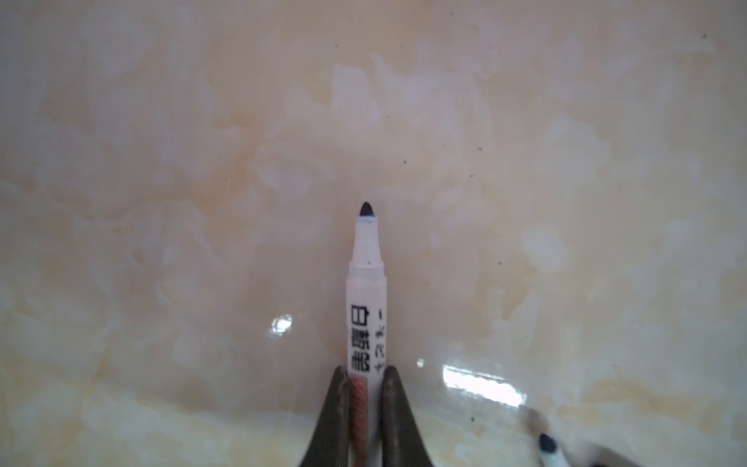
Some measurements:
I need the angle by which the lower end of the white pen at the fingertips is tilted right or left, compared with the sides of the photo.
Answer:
Left by 1 degree.
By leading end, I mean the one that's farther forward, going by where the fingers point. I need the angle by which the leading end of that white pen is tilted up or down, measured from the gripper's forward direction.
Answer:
Up by 64 degrees.
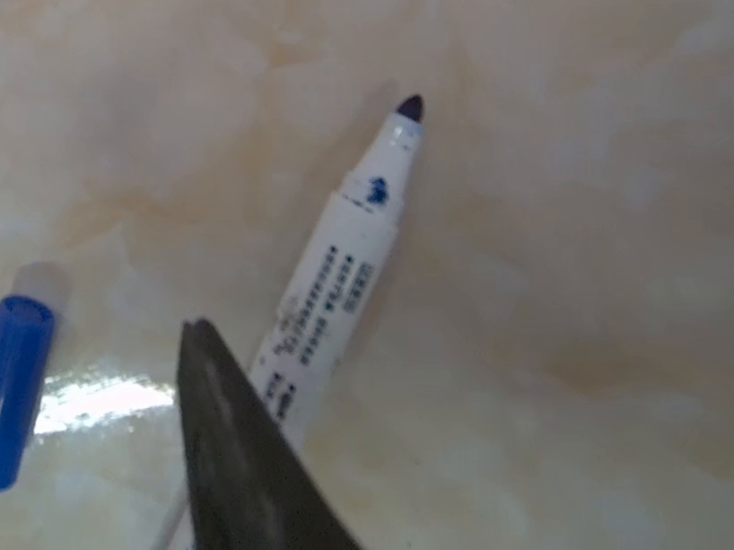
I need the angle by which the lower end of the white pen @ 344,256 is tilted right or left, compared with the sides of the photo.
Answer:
Left by 25 degrees.
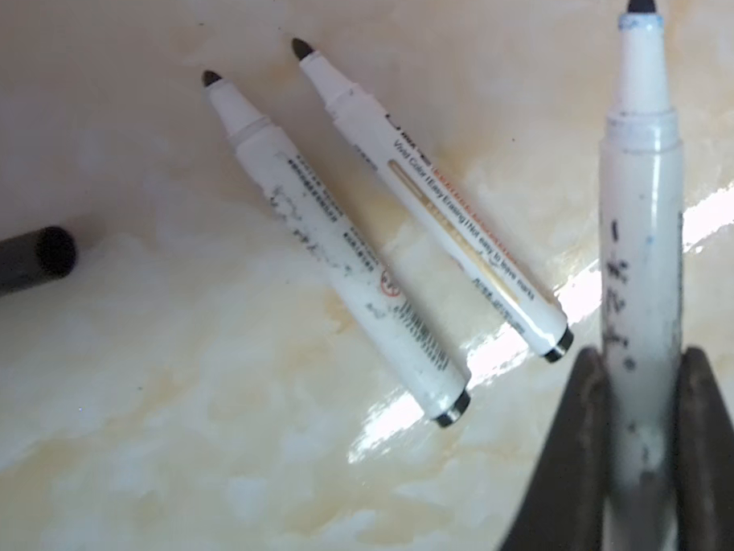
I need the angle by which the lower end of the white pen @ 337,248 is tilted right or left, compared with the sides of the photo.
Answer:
Right by 36 degrees.
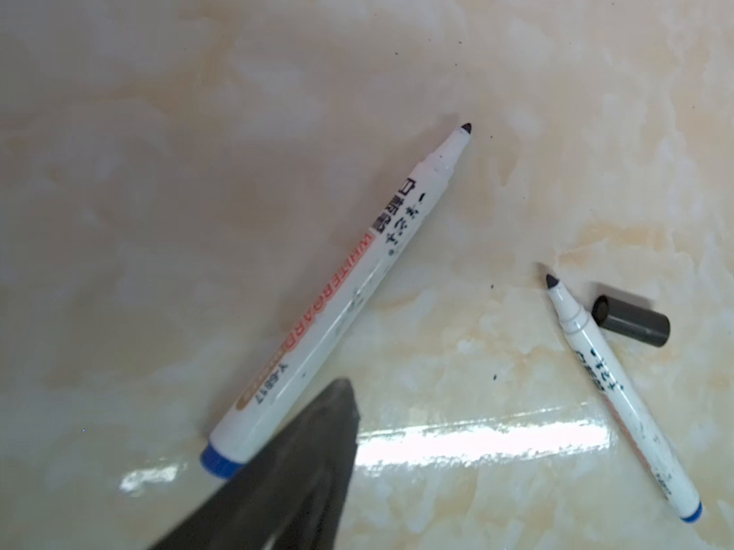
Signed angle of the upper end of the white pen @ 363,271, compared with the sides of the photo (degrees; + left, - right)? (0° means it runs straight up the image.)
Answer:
-36
